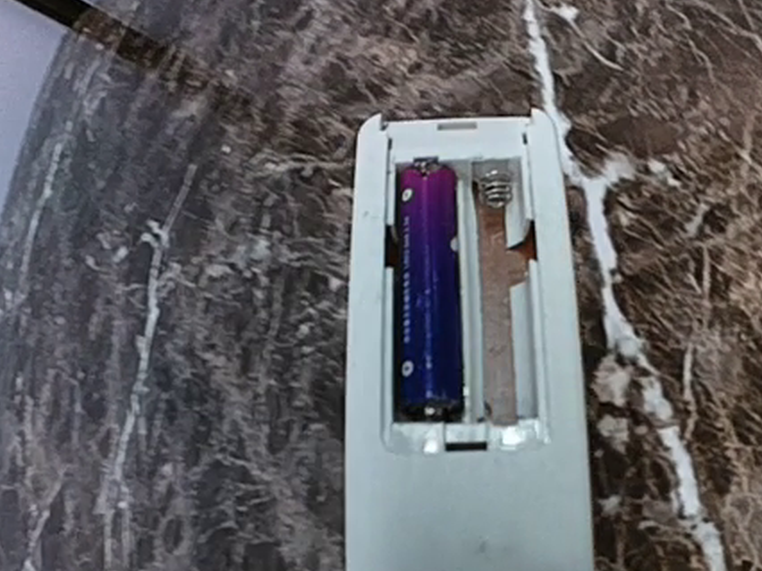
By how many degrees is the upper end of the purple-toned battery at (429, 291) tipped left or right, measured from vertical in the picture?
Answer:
0°
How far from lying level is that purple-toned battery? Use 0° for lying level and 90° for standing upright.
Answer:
4°
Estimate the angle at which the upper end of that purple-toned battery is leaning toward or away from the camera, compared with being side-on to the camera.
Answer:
27° away
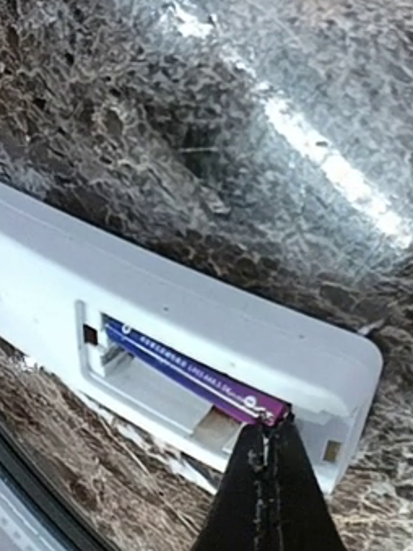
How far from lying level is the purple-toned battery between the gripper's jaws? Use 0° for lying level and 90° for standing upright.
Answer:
0°
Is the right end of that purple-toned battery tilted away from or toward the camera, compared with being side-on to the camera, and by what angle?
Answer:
22° toward
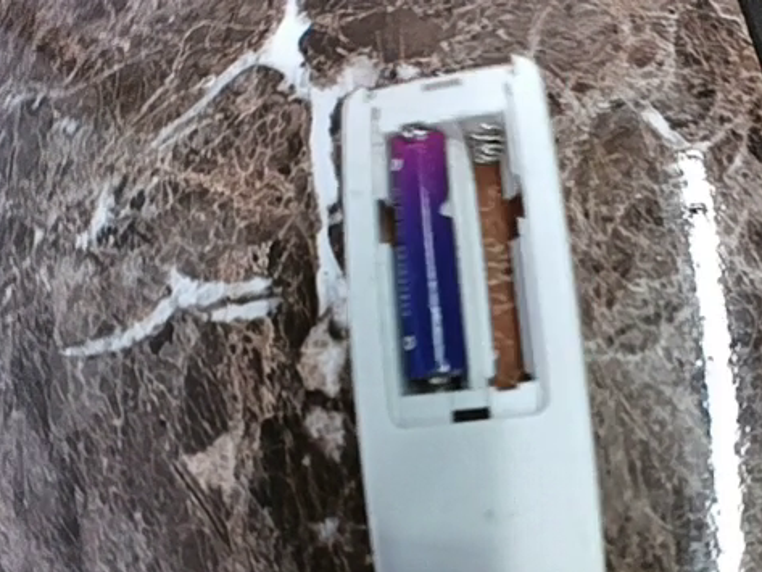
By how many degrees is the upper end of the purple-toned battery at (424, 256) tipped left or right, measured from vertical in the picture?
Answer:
5° left
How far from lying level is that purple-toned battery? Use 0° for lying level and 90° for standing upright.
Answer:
1°
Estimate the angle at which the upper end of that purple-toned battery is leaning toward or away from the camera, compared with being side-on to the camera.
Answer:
21° away
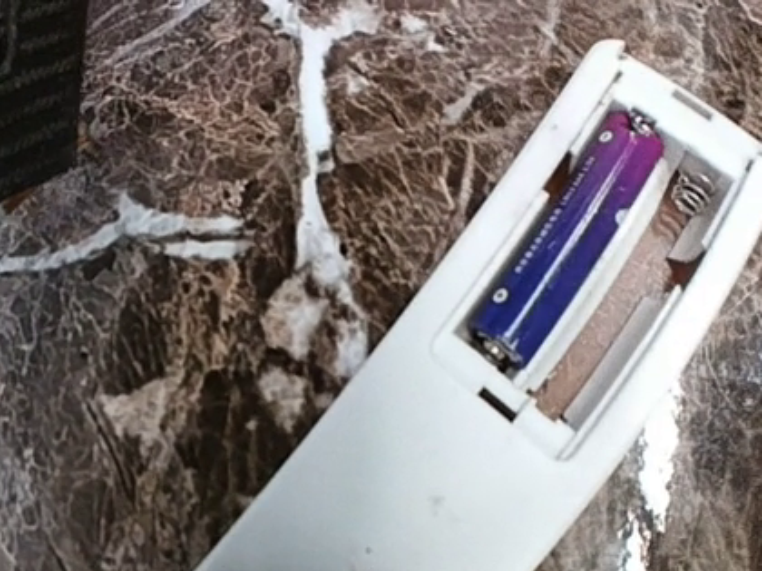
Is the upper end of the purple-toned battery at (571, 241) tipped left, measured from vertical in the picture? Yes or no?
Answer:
No
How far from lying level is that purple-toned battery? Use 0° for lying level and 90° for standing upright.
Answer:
1°
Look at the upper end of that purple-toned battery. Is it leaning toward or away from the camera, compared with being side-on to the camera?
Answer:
Away
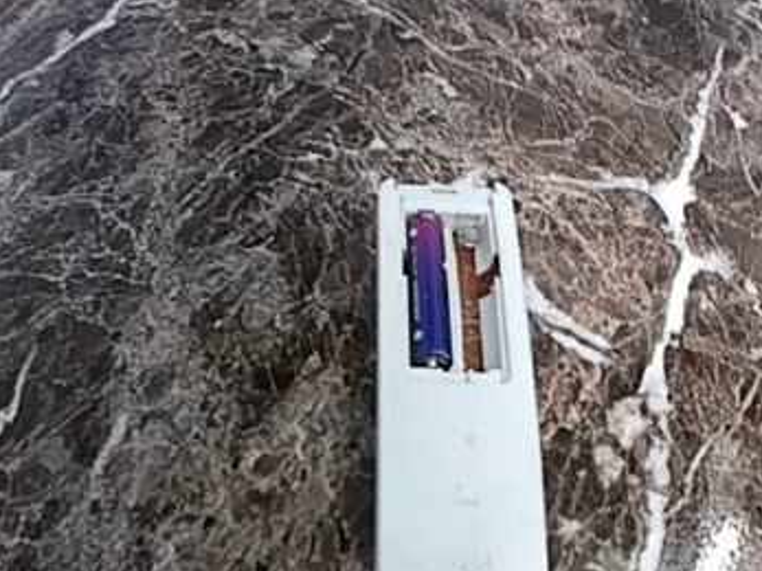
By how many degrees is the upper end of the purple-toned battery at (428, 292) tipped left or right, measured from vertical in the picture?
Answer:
2° left
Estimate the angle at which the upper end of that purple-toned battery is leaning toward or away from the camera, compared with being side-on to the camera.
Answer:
36° away
